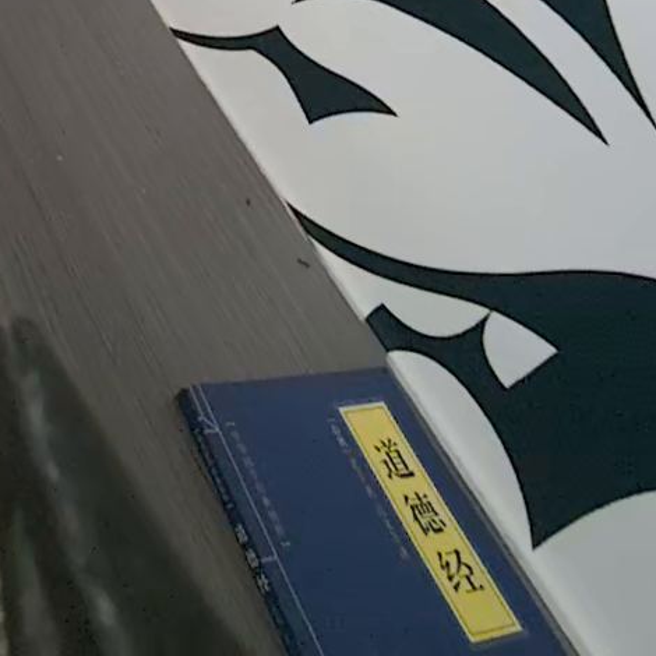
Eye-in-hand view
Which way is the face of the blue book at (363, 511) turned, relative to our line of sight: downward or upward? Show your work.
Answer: Normal (right, down, forward): [0.55, -0.55, -0.63]
Result: up
